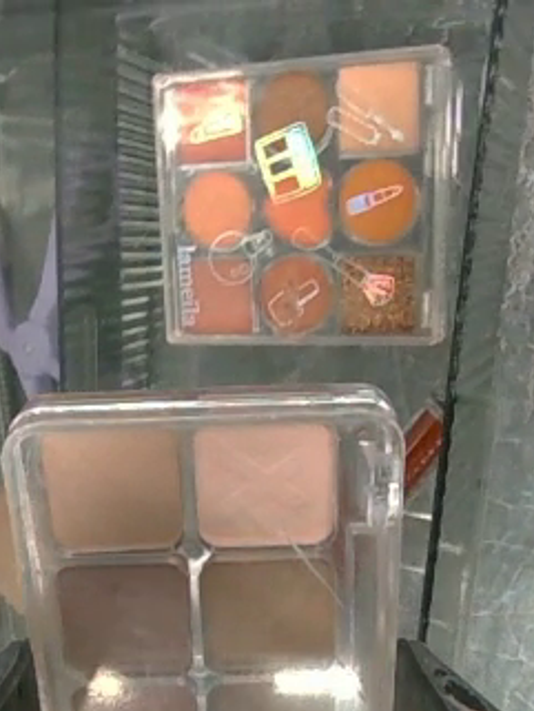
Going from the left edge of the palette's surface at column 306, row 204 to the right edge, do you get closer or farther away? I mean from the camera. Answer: Closer.
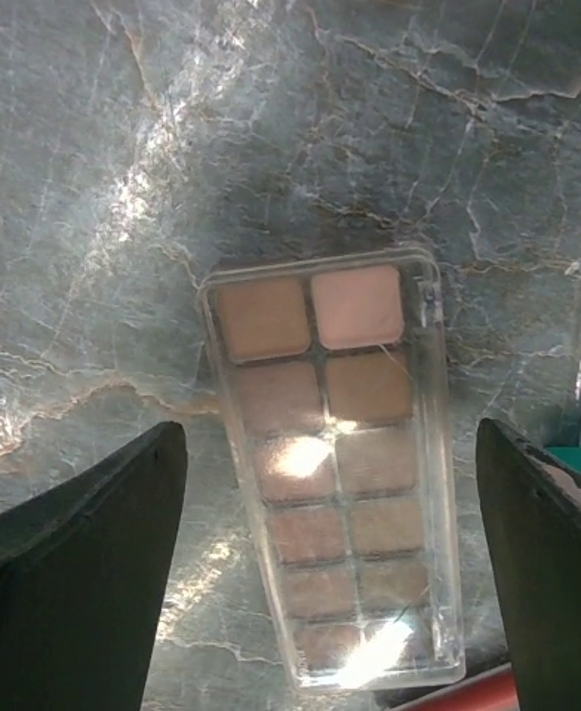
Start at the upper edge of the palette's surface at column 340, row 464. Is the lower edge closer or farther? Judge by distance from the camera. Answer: Farther.
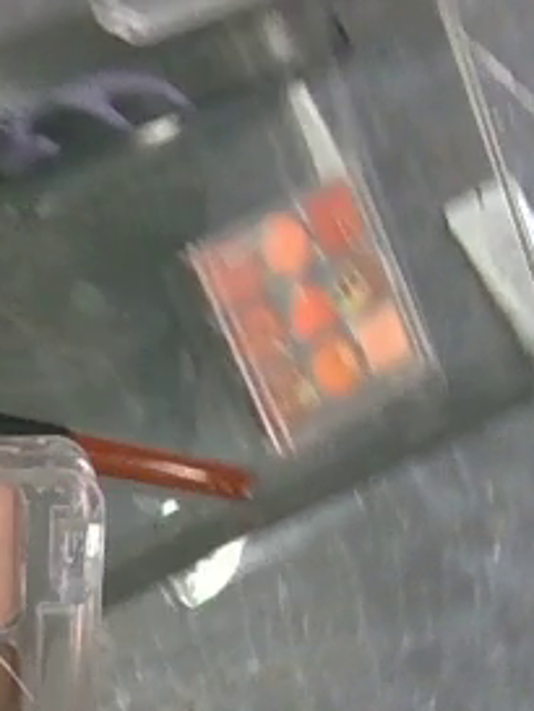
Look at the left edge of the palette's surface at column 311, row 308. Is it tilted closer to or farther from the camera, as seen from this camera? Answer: Closer.
